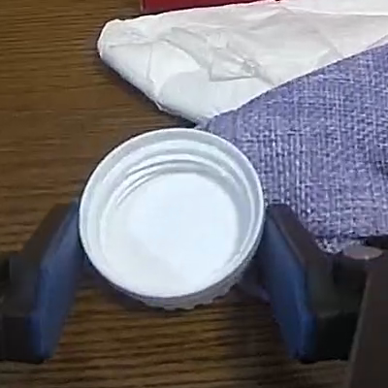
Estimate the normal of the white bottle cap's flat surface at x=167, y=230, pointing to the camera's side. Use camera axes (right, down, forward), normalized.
[0.02, -0.40, -0.92]

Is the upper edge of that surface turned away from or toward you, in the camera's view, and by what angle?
21 deg away

